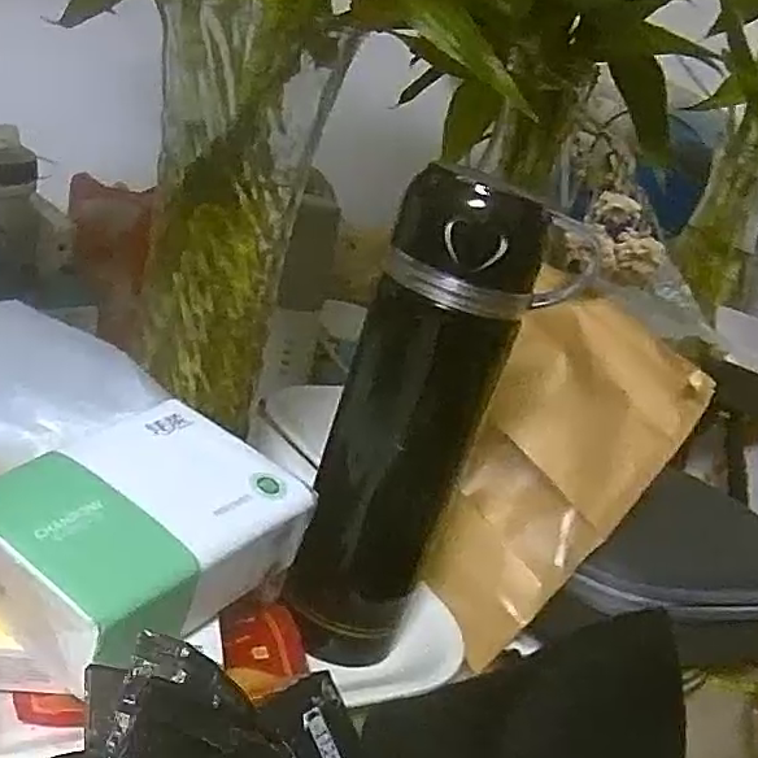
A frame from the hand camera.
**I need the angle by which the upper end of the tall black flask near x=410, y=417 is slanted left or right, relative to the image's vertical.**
20 degrees right.

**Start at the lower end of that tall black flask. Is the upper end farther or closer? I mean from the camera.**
Closer.

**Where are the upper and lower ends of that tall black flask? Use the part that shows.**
x=492, y=178 and x=320, y=657

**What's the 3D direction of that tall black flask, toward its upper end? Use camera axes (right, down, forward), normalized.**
[0.31, -0.89, -0.34]

